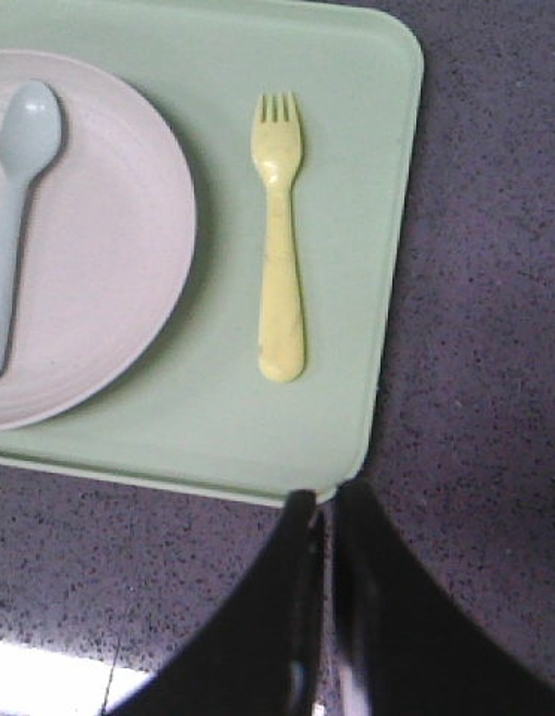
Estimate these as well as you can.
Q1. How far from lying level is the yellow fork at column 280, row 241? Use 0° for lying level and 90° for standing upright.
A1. 1°

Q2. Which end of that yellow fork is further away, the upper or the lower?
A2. The upper end

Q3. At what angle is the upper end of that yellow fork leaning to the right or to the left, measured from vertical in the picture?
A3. To the left by 1°

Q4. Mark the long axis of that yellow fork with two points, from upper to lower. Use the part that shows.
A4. column 277, row 93 and column 282, row 381

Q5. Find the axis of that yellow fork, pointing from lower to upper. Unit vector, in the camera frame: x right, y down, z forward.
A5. x=-0.02, y=-0.97, z=0.23

